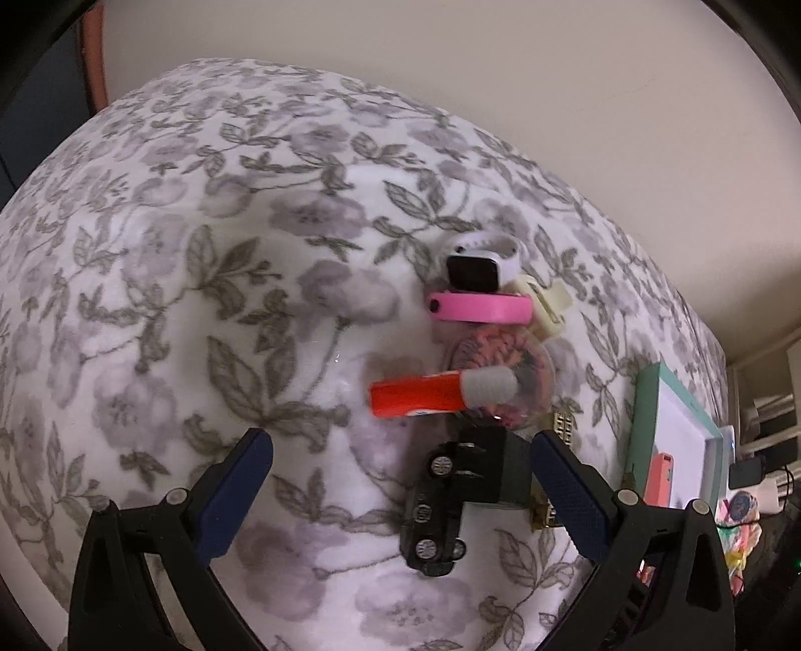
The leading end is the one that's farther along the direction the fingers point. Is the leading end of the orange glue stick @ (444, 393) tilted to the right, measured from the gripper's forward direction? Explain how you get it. Ends: left (370, 404); right (517, 381)
Axis, right to left (right, down, forward): x=-0.93, y=0.21, z=0.31
Fingers: x=-0.01, y=-0.20, z=0.98
Result: Nope
